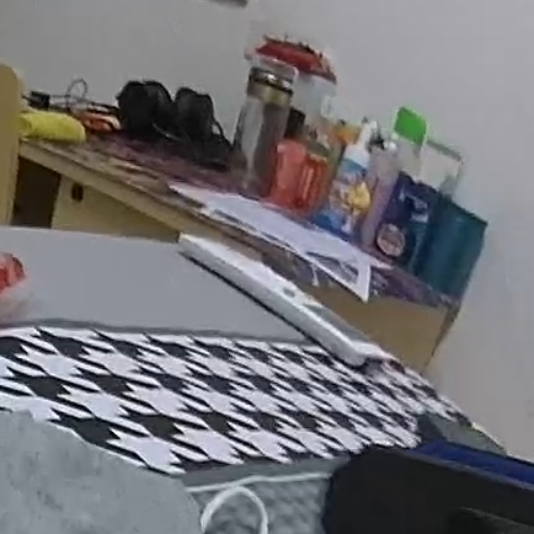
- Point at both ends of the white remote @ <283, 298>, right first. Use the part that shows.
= <380, 368> and <181, 234>
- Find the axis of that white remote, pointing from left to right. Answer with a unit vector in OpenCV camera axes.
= [0.69, 0.40, -0.61]
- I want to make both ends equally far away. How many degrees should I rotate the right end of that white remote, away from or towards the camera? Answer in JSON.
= {"turn": "away", "degrees": 36}
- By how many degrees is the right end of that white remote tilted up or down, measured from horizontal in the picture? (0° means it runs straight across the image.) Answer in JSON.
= {"direction": "down", "degrees": 34}
